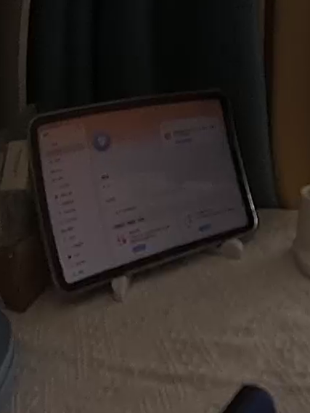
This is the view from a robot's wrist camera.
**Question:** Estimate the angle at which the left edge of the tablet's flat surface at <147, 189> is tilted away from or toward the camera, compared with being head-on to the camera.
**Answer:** Toward by 17°

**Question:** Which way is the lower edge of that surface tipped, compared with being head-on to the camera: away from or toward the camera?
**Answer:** Toward

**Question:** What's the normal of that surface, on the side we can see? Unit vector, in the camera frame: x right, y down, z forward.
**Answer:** (0.29, -0.21, -0.93)

